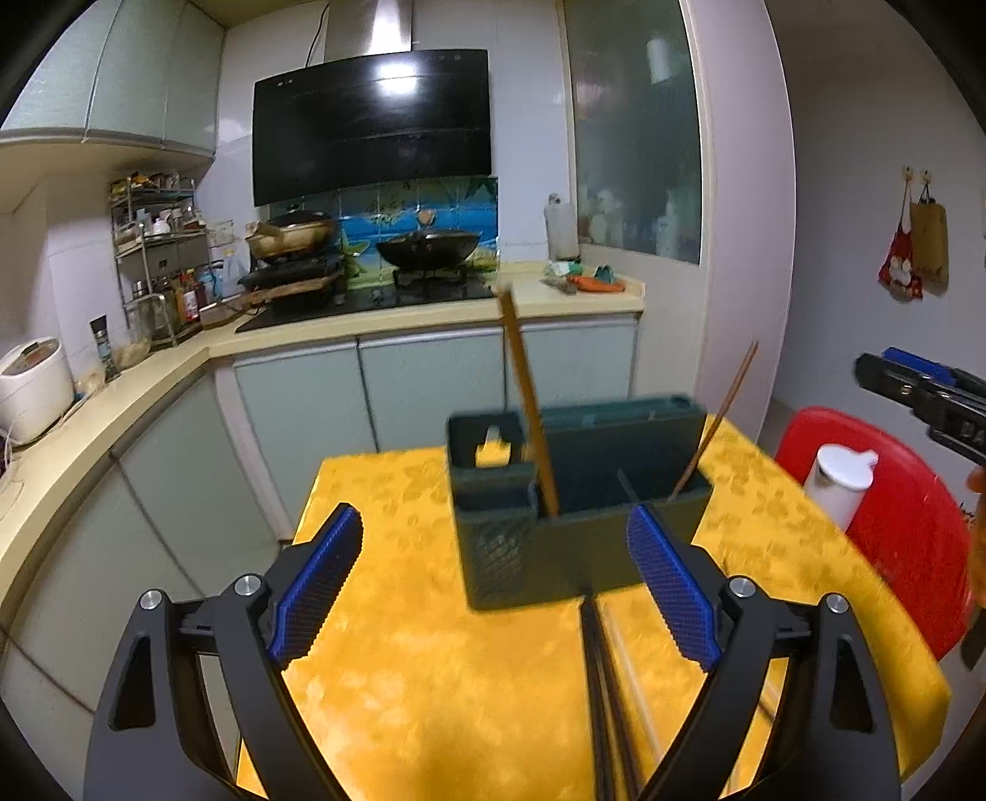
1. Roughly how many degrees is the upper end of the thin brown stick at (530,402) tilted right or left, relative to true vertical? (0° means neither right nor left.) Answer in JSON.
{"direction": "left", "degrees": 11}
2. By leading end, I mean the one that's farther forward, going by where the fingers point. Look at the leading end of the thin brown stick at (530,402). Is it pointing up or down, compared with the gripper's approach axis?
Down.
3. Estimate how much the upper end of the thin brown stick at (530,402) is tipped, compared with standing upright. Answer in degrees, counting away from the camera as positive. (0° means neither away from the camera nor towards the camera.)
-11
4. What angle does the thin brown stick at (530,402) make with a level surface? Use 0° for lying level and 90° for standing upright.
75°.
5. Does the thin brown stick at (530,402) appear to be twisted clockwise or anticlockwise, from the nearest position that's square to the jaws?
Anticlockwise.
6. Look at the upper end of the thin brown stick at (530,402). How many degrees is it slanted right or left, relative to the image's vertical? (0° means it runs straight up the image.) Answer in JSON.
{"direction": "left", "degrees": 13}
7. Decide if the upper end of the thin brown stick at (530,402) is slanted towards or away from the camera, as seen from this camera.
Towards.
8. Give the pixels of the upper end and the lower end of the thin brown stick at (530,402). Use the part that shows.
(502,288) and (555,517)
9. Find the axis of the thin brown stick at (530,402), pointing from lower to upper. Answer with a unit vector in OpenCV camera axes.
[-0.24, -0.78, -0.57]
